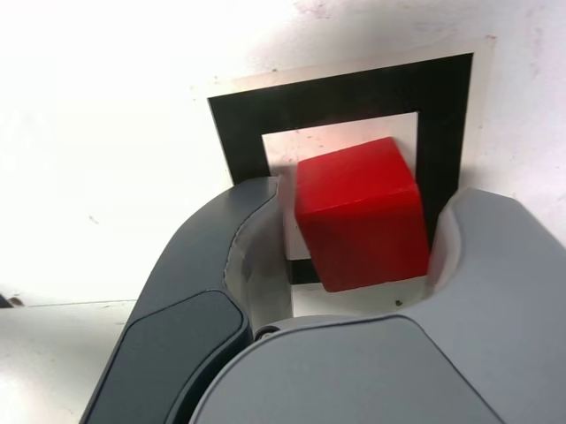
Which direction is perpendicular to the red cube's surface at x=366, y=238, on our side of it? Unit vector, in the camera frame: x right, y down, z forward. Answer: (-0.07, 0.48, -0.87)
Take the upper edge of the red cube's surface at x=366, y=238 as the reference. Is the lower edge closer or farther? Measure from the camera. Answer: farther
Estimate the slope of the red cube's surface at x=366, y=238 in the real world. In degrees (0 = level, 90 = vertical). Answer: 6°
